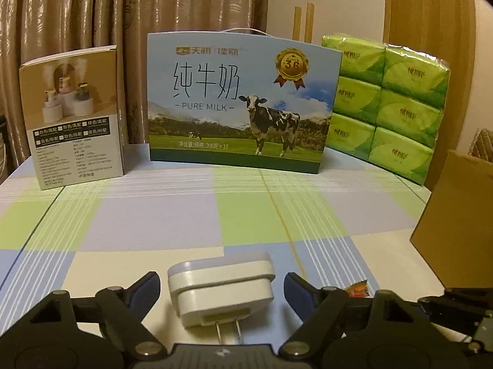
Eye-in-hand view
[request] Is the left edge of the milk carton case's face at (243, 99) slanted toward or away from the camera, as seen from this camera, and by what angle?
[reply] 2° toward
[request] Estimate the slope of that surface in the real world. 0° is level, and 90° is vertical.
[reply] 88°
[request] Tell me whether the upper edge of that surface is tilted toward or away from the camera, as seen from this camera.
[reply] toward
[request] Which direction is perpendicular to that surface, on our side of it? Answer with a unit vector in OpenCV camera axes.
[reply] [0.04, 0.47, -0.88]
